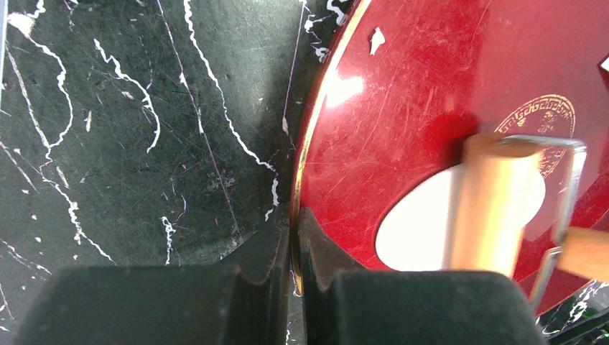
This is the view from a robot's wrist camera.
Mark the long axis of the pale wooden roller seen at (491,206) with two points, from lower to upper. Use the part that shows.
(477,277) and (506,135)
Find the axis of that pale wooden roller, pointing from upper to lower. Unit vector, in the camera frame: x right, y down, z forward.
x=0.08, y=0.91, z=0.41
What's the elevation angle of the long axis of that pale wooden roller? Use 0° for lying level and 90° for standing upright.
7 deg.
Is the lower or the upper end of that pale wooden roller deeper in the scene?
The lower end.
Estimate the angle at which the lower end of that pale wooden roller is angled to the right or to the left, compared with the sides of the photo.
To the left by 11 deg.
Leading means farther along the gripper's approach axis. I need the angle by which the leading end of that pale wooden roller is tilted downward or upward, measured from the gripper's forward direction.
Upward by 64 deg.
